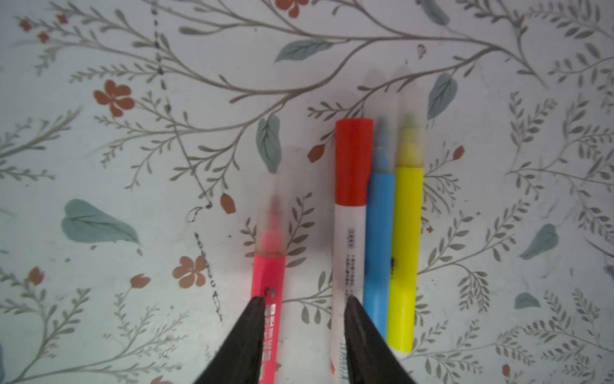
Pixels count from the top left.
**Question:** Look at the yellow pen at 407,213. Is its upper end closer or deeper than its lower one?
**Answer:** Closer

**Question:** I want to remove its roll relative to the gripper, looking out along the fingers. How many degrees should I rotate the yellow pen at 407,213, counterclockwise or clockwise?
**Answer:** Turn it 1° counterclockwise

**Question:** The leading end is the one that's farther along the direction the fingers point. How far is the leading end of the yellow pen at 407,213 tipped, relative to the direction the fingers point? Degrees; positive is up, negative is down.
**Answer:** 68

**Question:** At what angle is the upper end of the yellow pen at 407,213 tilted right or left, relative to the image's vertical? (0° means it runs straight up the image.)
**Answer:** 3° right

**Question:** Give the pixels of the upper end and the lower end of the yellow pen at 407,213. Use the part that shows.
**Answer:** 415,87 and 399,351

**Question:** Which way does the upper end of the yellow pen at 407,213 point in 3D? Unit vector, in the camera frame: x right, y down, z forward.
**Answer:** x=0.02, y=-0.99, z=-0.11

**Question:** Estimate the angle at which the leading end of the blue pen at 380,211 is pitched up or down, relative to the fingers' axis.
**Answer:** 68° up

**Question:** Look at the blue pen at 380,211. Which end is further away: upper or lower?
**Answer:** Lower

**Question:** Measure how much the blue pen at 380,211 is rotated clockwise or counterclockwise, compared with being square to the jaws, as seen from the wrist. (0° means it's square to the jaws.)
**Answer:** 2° clockwise

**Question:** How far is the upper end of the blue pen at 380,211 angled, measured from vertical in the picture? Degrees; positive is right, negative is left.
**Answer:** 3

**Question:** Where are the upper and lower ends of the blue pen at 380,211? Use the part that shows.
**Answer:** 386,98 and 373,335

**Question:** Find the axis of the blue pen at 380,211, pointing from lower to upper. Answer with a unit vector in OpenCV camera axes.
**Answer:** x=0.03, y=-0.99, z=-0.11

